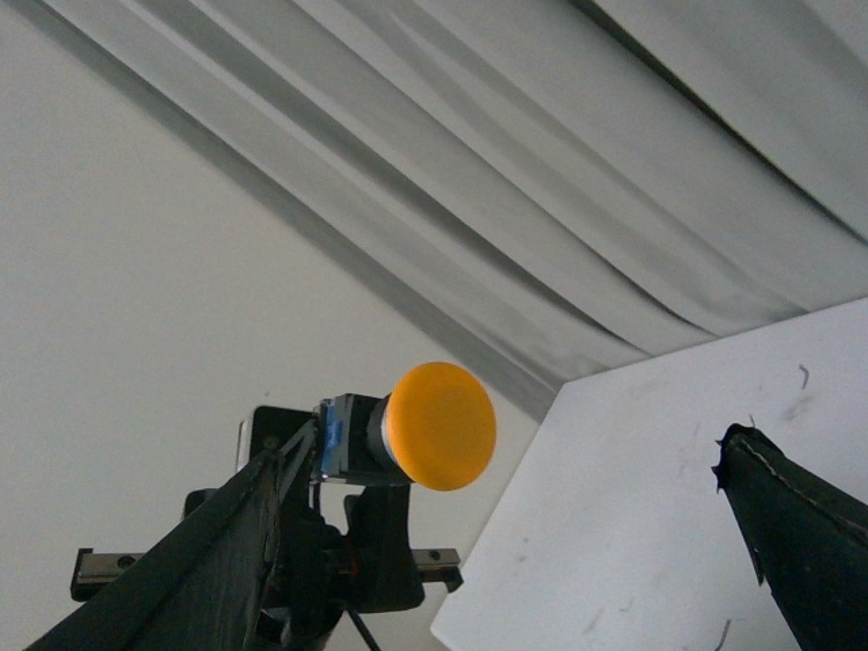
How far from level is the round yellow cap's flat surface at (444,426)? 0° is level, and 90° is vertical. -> 89°
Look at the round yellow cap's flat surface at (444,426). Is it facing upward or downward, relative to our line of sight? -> Up
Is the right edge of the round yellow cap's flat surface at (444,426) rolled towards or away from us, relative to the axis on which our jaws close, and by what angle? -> 20° away
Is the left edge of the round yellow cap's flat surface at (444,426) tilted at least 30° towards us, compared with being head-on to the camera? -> Nope
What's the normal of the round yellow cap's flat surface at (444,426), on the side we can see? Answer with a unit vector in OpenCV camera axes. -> [0.35, -0.30, -0.89]
